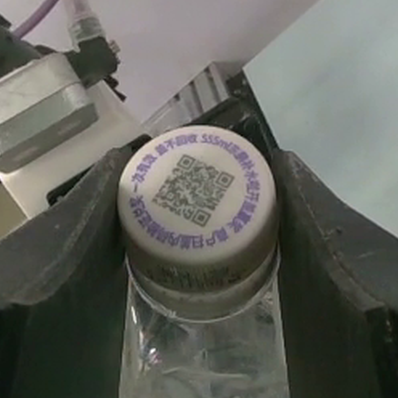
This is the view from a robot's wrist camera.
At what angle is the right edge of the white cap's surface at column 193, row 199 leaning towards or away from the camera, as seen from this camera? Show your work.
Normal (right, down, forward): (-0.03, -0.49, -0.87)
Result: Towards by 2°
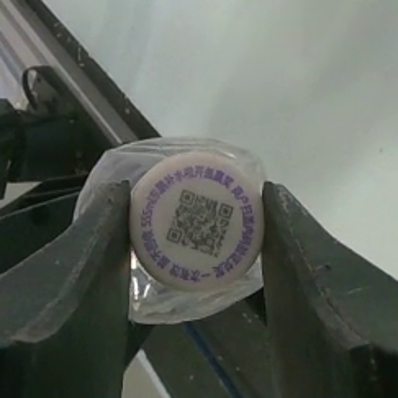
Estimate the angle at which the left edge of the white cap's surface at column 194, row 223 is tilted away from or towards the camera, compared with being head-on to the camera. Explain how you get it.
Normal (right, down, forward): (0.05, -0.11, -0.99)
Result: Towards by 2°
